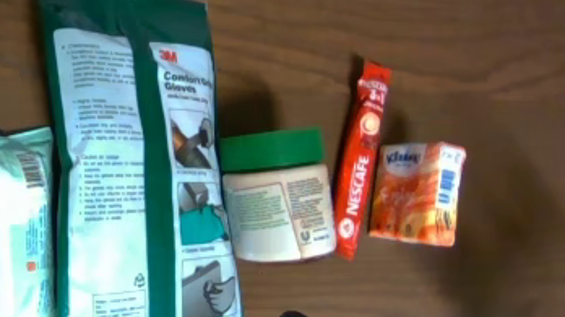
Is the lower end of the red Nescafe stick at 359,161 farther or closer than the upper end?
Closer
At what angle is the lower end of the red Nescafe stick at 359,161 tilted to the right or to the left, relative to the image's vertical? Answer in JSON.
{"direction": "left", "degrees": 11}
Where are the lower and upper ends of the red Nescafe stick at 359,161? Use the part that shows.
340,257 and 378,62
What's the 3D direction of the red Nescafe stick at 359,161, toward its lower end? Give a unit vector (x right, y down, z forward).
x=-0.19, y=0.97, z=-0.16
